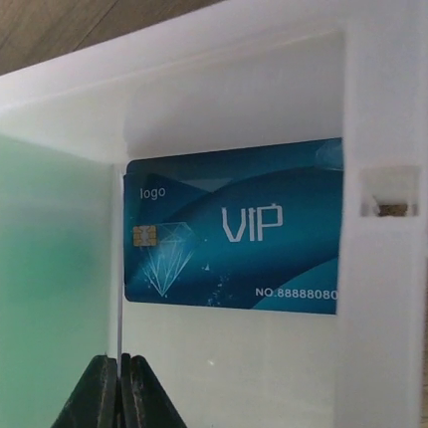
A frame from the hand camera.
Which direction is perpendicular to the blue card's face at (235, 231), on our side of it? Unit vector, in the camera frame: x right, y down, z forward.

[-0.38, -0.06, -0.92]

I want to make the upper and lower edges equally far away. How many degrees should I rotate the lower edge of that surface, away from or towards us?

Turn it away from us by 1°

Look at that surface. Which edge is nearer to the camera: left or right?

Right

